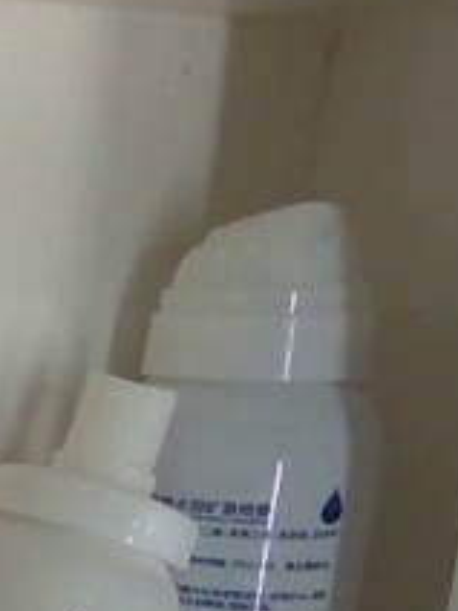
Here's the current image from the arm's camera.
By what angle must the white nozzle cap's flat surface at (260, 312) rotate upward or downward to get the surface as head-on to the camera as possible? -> turn it 1° up
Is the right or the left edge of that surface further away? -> left
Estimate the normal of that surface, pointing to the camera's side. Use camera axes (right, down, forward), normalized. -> (-0.55, 0.01, -0.83)
